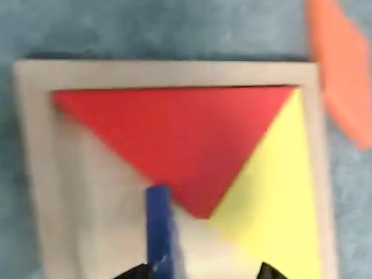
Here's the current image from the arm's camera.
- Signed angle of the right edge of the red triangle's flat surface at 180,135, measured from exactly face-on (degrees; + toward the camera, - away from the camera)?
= -22
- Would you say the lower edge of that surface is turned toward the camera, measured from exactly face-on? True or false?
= true
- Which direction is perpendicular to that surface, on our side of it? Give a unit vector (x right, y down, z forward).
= [0.39, -0.15, -0.91]
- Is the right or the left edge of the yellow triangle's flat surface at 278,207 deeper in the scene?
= right
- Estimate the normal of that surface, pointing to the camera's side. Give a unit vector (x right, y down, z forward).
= [0.41, -0.14, -0.90]
